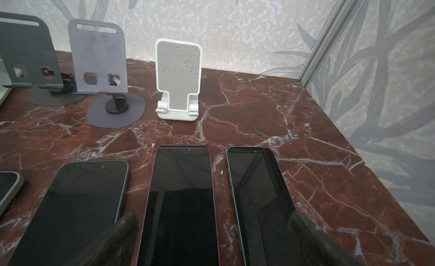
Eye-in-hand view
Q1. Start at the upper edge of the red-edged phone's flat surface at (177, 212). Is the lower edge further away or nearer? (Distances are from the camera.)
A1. Nearer

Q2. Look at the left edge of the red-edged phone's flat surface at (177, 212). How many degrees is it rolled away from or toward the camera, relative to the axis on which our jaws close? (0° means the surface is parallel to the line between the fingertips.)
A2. 8 degrees toward the camera

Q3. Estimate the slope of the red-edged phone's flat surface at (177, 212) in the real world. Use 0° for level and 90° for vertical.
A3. 1 degree

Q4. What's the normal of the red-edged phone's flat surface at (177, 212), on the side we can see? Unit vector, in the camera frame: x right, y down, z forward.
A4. [0.16, -0.67, -0.72]

